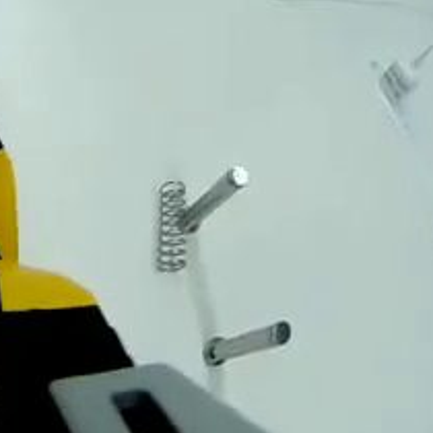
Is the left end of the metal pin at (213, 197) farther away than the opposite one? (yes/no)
Yes.
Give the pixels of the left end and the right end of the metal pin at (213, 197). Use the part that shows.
(181, 225) and (244, 168)
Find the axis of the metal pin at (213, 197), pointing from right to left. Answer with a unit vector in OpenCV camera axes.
x=-0.50, y=0.39, z=0.77
